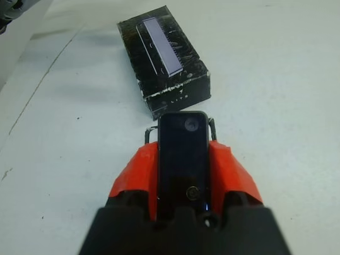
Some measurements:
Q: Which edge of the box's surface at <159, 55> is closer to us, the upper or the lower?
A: Lower.
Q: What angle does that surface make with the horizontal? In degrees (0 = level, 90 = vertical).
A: 1 deg.
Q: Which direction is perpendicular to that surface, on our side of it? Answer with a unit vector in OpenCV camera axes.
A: x=-0.20, y=-0.56, z=-0.80
